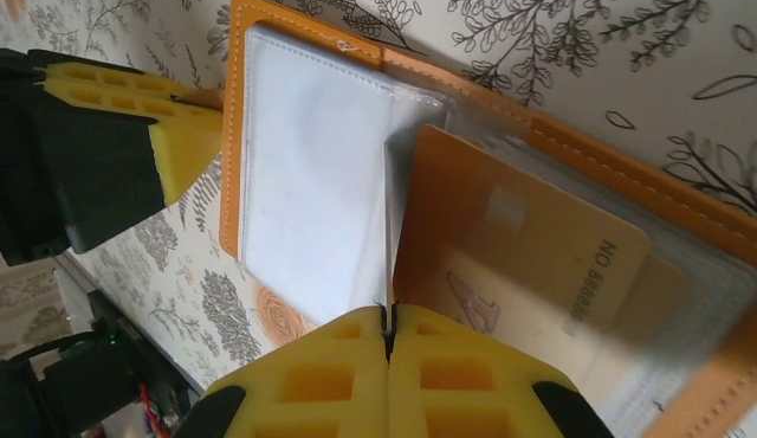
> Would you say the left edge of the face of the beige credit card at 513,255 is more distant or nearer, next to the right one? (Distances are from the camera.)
more distant
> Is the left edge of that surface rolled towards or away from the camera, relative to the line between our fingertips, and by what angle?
away from the camera by 38°
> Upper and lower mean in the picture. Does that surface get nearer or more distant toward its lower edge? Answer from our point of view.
more distant
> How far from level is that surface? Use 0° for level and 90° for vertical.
5°
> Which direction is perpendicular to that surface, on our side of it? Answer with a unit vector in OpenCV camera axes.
[-0.62, 0.35, -0.71]
